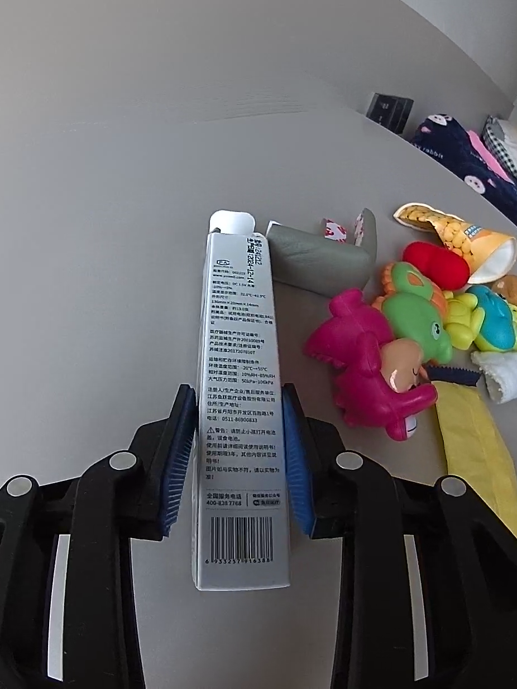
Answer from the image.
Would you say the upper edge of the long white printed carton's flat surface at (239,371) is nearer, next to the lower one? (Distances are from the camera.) No.
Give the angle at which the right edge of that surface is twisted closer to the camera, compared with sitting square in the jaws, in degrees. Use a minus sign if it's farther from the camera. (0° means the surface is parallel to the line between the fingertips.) -8
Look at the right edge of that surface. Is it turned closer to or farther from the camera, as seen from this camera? Farther.
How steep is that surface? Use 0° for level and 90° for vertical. 2 deg.
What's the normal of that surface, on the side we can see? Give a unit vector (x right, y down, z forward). [0.20, -0.51, -0.84]
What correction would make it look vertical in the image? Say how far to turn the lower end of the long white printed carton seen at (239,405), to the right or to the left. Turn it 1 deg right.
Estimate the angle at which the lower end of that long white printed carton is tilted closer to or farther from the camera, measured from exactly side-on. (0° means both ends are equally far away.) 30 deg closer.
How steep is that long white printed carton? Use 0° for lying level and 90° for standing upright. 0 deg.
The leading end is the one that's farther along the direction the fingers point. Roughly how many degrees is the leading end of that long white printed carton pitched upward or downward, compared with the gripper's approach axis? 39 deg up.
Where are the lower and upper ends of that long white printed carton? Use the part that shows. (236,592) and (241,215)
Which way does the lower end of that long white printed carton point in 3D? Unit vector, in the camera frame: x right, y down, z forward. [0.02, 0.85, -0.53]
